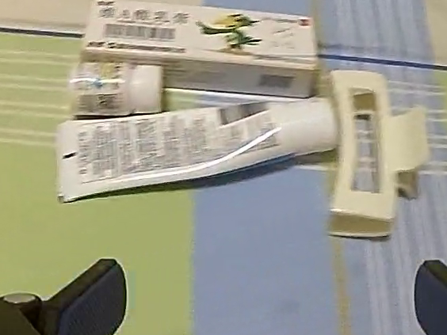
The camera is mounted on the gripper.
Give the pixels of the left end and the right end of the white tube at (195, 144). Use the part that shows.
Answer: (54, 166) and (336, 121)
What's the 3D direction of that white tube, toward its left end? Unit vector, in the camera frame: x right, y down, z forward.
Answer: (-0.99, 0.16, 0.02)
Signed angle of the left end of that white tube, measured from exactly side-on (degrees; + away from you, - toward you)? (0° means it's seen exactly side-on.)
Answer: 4
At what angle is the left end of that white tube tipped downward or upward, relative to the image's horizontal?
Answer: down by 9 degrees
